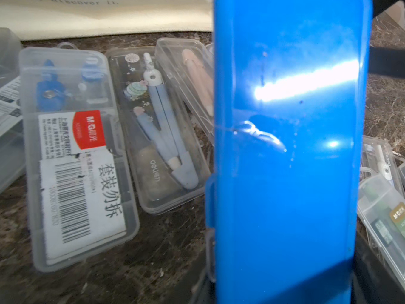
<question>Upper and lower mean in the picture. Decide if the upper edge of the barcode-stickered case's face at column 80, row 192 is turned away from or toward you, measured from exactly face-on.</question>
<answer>away</answer>
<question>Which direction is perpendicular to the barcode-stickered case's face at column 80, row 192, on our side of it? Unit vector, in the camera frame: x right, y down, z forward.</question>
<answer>[0.21, -0.34, -0.92]</answer>
